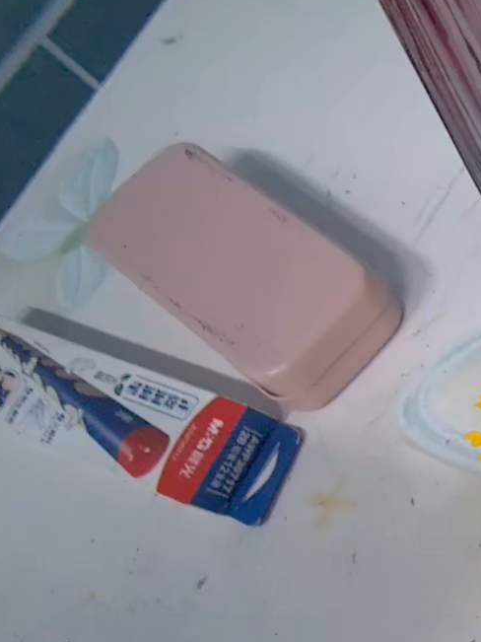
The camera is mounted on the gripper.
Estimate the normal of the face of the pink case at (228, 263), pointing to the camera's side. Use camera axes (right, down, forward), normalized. [-0.66, -0.50, -0.56]
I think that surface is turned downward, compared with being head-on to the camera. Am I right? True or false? False.
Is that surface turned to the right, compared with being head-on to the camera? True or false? False.
